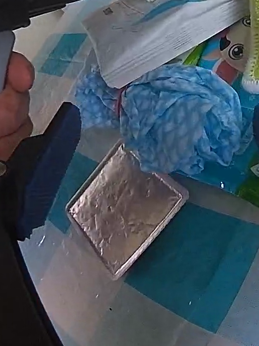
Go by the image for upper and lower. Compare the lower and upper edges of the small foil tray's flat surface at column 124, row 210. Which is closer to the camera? the lower edge
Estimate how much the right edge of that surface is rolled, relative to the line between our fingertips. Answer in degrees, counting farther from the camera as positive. -32
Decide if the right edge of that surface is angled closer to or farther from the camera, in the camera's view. closer to the camera
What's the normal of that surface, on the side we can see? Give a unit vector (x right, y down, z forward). x=-0.62, y=-0.32, z=-0.72
